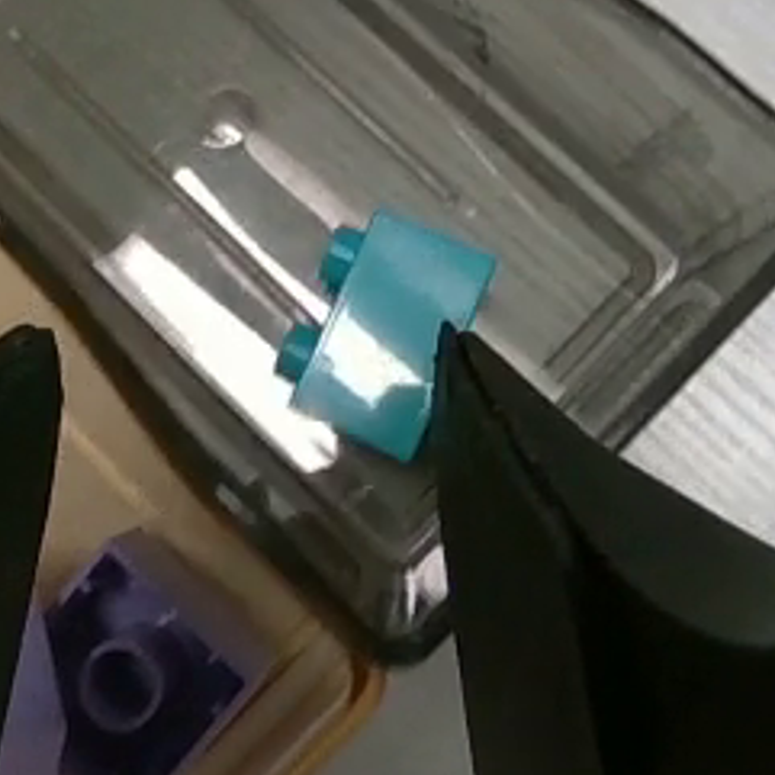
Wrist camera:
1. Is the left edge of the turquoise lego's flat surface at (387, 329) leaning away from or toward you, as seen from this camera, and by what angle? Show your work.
Normal (right, down, forward): x=-0.02, y=-0.01, z=-1.00
Result: 1° away
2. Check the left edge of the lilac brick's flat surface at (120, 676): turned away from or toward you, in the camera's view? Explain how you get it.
Normal (right, down, forward): x=-0.10, y=0.01, z=-1.00
Result: Away
